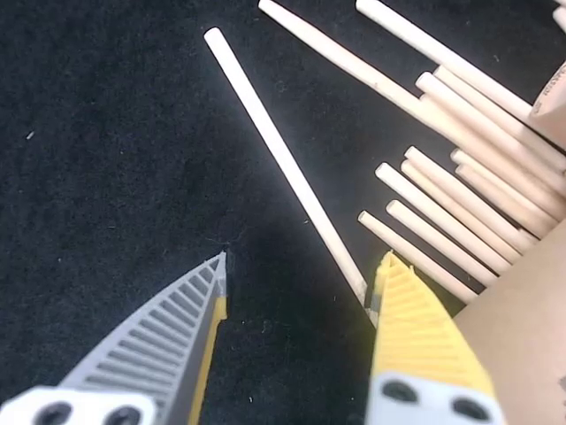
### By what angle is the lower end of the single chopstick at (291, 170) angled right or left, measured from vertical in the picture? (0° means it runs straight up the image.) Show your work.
Ends: lower (368, 301); upper (208, 30)
Result: Right by 30°.

